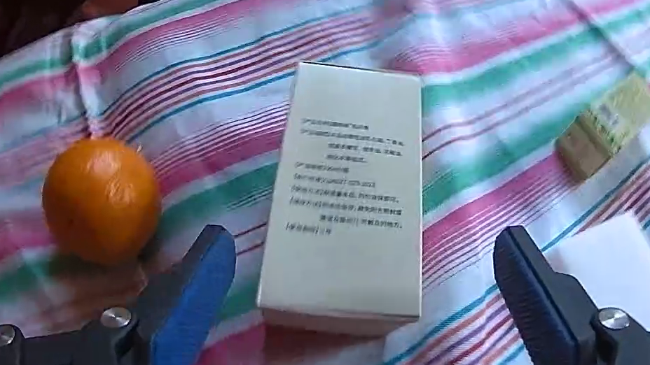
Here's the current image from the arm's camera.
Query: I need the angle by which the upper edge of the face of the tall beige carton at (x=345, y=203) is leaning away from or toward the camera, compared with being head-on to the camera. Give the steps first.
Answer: Normal (right, down, forward): (0.04, -0.44, -0.90)
Result: 23° away from the camera
